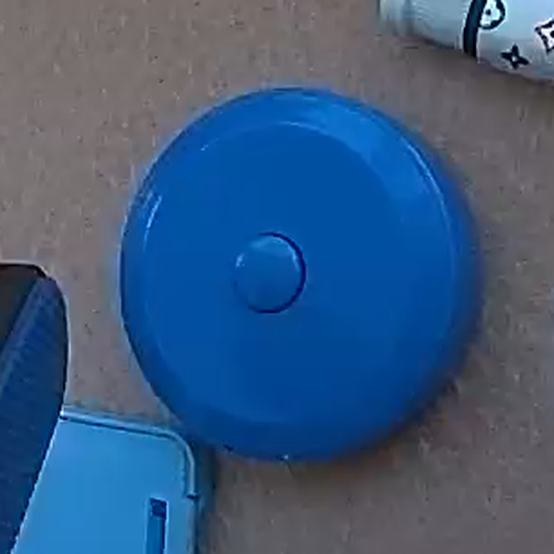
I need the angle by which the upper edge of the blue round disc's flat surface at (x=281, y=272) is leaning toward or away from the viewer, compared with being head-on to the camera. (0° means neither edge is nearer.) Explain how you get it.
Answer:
Normal (right, down, forward): [-0.45, -0.03, -0.89]
Result: 2° away from the viewer
